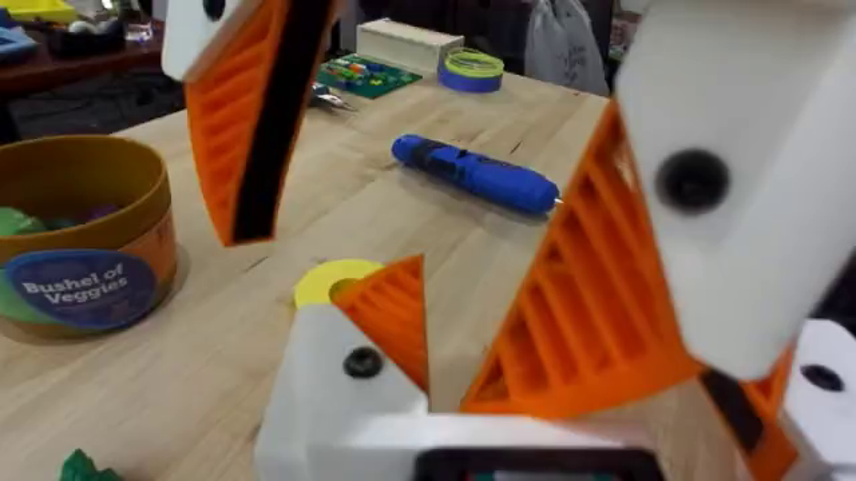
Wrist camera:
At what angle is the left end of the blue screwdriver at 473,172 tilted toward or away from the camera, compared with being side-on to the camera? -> away by 23 deg
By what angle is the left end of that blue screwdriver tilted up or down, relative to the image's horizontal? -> up by 20 deg
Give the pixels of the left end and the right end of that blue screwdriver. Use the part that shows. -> 393,143 and 555,203
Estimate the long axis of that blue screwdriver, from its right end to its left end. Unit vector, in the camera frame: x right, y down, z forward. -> [-0.83, -0.38, 0.42]
